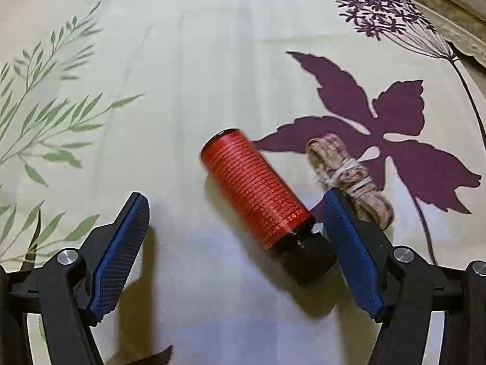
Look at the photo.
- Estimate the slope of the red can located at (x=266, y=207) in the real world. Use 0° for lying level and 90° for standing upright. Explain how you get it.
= Ends: lower (x=319, y=277); upper (x=215, y=135)
Axis, upper to lower (right, down, forward): (0.56, 0.79, -0.24)
Up: (0.02, -0.44, -0.90)
Result: 7 deg.
